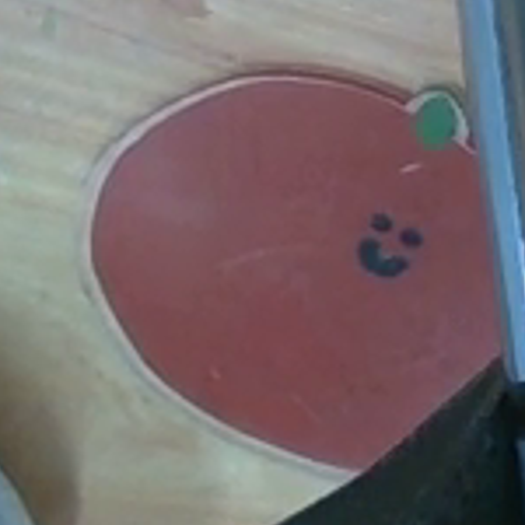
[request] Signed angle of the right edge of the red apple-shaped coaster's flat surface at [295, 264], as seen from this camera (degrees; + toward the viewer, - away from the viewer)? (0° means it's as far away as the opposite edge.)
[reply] 19
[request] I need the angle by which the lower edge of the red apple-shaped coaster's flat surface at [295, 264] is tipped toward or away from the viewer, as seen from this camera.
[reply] 38° away from the viewer
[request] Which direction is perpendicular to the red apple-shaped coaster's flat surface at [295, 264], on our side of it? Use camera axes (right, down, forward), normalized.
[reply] (-0.28, 0.59, -0.75)
